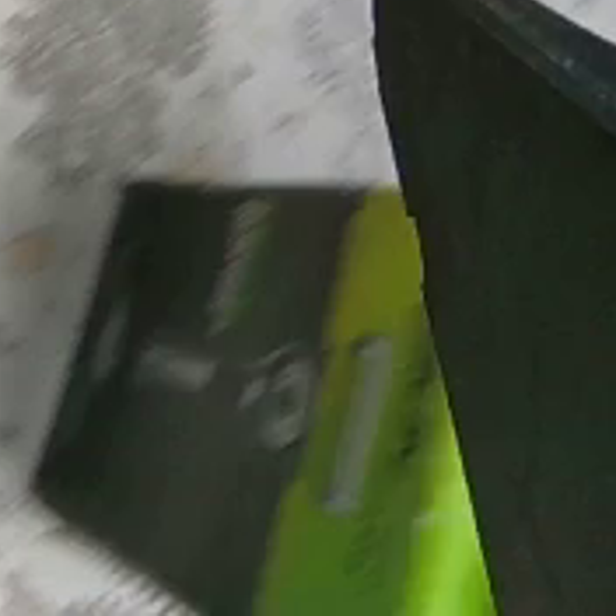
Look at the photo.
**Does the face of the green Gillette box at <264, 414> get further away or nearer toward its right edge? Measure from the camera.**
Nearer.

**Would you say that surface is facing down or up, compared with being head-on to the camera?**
Up.

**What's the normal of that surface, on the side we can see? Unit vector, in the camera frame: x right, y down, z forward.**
[-0.82, -0.30, -0.50]

